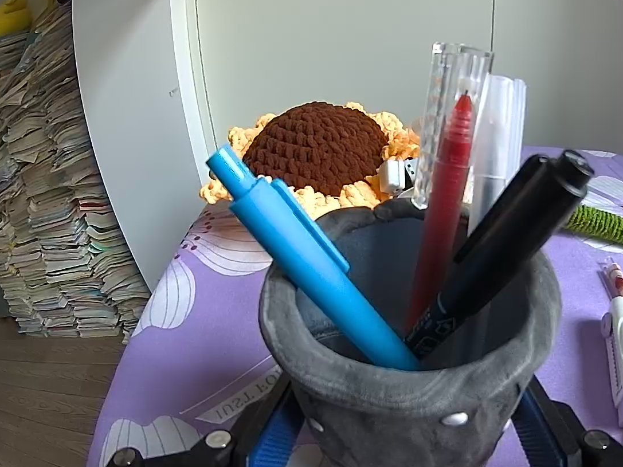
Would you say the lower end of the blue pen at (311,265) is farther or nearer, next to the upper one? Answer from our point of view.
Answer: Farther
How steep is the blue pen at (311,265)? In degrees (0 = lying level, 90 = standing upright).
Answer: 61 degrees
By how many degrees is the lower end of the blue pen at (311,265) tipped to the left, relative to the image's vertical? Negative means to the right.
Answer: -40
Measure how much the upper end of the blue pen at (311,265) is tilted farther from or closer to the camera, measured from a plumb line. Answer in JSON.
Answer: {"direction": "farther", "degrees": 12}
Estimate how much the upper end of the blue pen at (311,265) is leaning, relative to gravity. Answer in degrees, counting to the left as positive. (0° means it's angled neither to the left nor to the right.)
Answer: 27
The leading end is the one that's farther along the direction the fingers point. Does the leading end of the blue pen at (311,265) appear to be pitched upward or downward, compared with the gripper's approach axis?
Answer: Down
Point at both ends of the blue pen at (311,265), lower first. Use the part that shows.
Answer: (410,377) and (219,148)
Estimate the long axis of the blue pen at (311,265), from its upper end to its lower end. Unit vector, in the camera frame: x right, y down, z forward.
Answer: (0.60, 0.75, 0.28)
